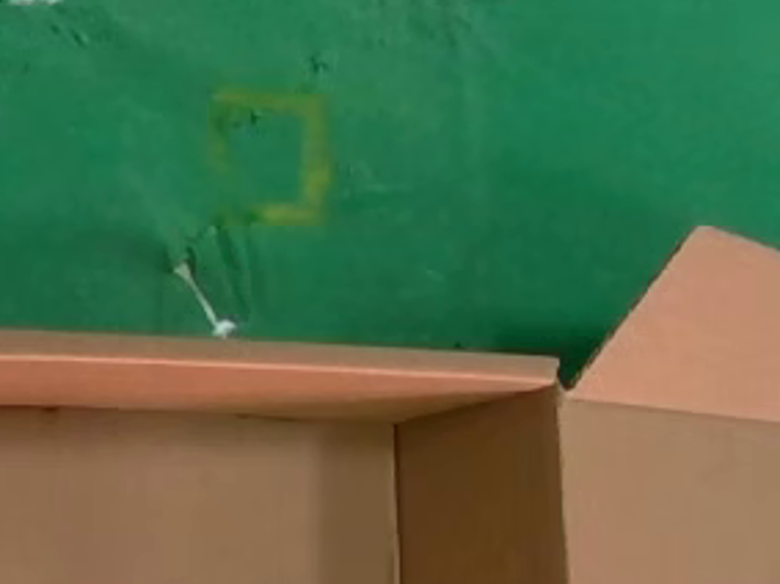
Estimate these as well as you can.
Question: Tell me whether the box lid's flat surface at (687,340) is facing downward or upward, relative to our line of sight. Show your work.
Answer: Normal (right, down, forward): x=0.74, y=0.28, z=-0.61
Result: Down

